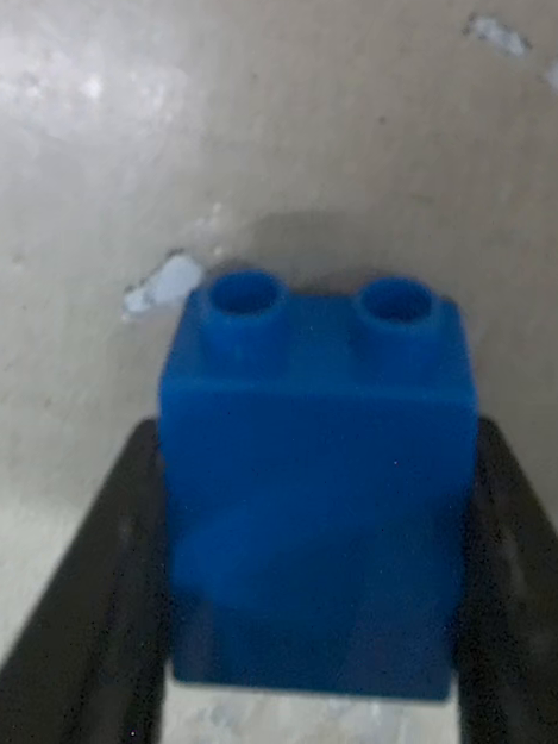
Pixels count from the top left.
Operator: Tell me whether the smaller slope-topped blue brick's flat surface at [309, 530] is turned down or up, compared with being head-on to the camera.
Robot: down
